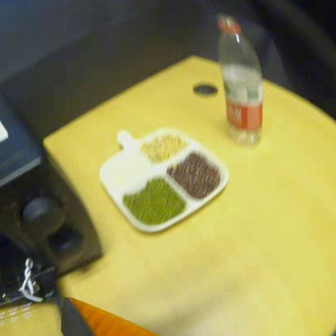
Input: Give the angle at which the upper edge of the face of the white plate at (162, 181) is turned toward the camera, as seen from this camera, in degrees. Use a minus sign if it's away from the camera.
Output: -38
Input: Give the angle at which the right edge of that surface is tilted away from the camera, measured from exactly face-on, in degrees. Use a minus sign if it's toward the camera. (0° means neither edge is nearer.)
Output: -6
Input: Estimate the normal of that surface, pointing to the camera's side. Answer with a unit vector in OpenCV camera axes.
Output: (-0.07, -0.66, -0.75)
